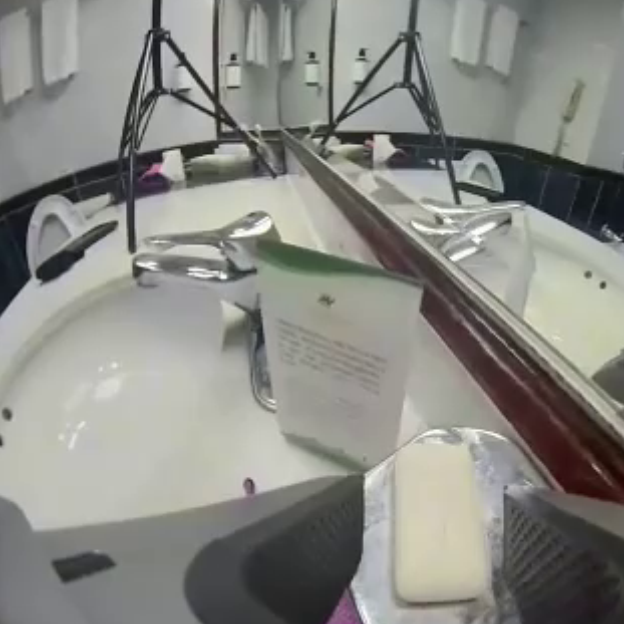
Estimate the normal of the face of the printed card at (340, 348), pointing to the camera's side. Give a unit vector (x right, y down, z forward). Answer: [-0.62, 0.37, -0.70]
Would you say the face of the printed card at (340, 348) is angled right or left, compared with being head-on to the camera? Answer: left
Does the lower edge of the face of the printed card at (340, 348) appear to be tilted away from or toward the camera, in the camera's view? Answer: away
